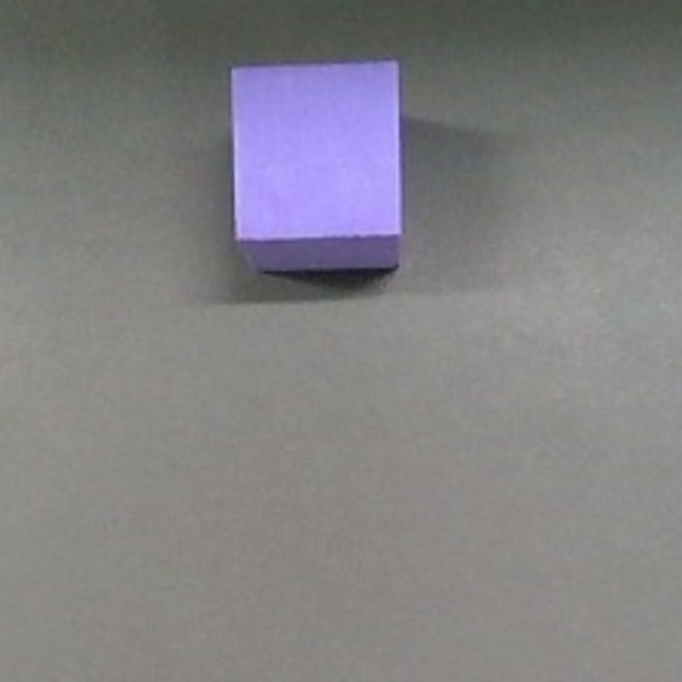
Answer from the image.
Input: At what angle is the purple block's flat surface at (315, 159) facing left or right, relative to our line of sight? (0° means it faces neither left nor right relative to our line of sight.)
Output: 4° left
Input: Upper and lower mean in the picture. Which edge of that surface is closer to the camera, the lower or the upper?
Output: Lower
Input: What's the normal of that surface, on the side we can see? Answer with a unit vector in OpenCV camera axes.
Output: x=-0.04, y=-0.11, z=-0.99
